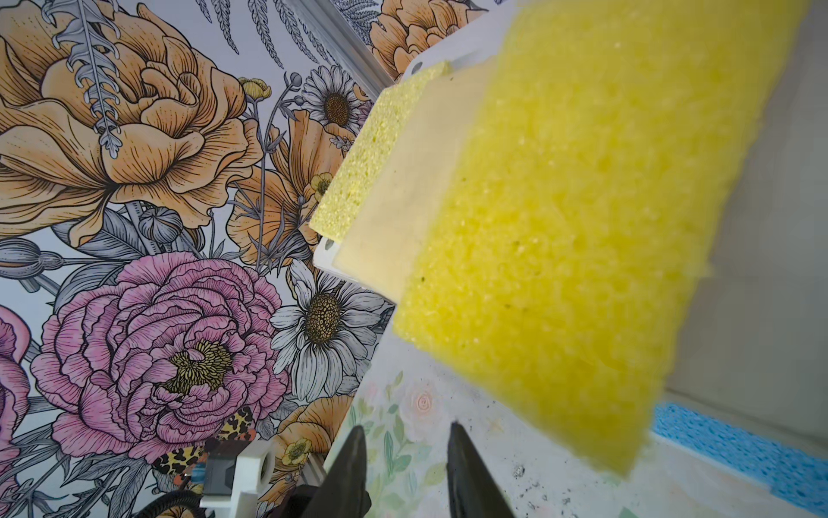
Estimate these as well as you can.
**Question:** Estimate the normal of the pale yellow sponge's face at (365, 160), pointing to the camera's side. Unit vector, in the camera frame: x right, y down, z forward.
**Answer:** (-0.63, -0.45, -0.63)

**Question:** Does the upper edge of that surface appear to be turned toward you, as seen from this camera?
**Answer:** Nope.

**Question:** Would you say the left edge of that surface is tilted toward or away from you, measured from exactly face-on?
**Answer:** Away.

